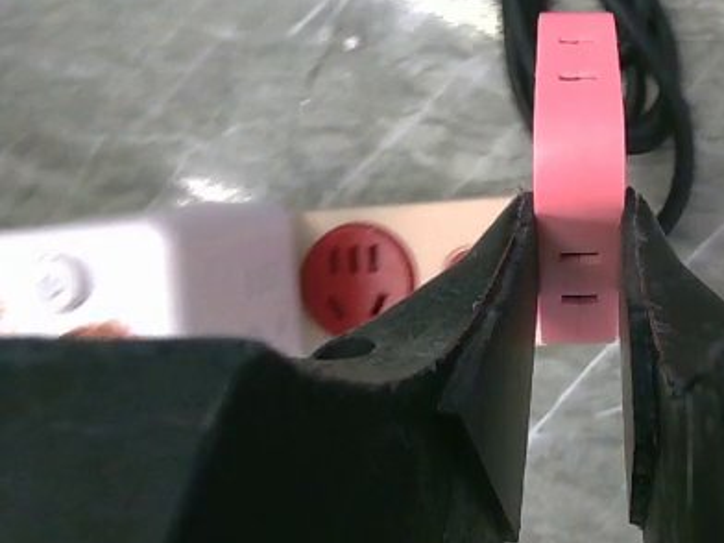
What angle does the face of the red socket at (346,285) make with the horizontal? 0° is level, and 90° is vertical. 2 degrees
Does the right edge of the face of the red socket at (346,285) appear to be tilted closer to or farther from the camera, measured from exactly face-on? closer
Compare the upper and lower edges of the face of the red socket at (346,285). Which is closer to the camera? upper
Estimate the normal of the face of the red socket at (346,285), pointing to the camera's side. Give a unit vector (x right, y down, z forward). x=-0.41, y=0.12, z=-0.90
